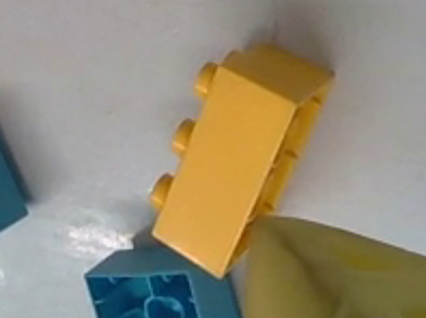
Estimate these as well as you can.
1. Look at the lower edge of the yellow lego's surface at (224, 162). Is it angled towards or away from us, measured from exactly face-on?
Away.
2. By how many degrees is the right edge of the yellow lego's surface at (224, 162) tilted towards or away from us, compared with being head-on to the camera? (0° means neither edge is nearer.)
Towards by 21 degrees.
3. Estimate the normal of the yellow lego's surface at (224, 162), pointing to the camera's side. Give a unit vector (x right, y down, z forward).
x=-0.36, y=0.28, z=-0.89
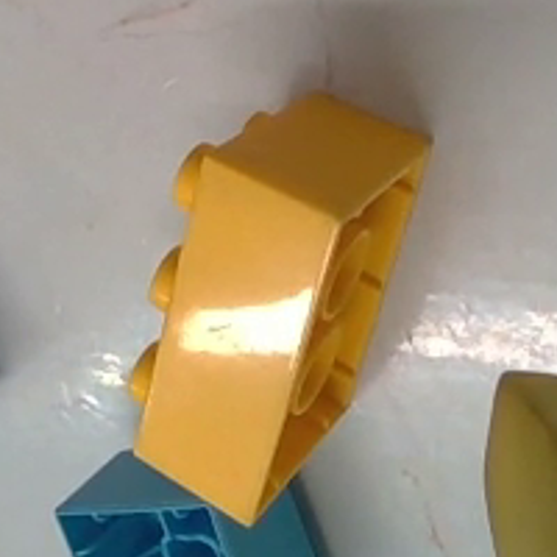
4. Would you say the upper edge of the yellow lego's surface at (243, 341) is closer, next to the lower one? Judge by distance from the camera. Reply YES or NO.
YES
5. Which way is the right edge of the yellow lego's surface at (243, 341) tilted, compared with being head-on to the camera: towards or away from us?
Towards.
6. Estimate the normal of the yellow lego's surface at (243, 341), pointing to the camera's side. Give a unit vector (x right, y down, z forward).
x=-0.45, y=0.38, z=-0.81
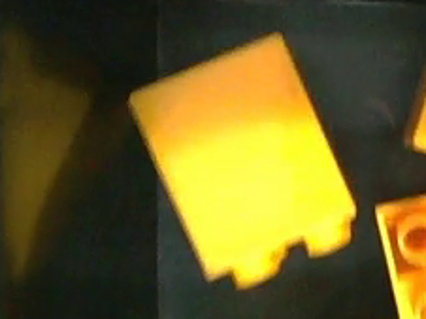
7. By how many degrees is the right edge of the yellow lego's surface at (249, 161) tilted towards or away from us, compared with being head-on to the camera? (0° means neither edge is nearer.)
Towards by 7 degrees.
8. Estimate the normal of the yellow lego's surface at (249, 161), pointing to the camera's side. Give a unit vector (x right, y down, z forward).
x=-0.17, y=0.03, z=-0.98
